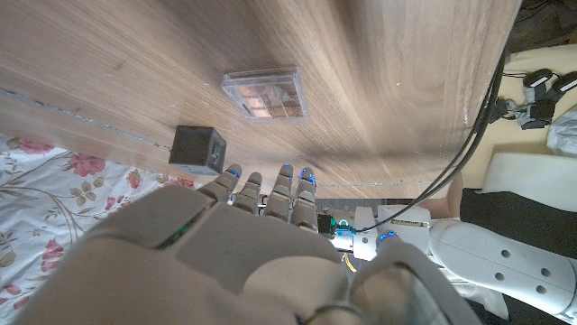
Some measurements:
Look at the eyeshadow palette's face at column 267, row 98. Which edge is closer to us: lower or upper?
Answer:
Upper
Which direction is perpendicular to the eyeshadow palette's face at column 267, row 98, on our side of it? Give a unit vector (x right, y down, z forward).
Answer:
(-0.04, 0.95, -0.32)
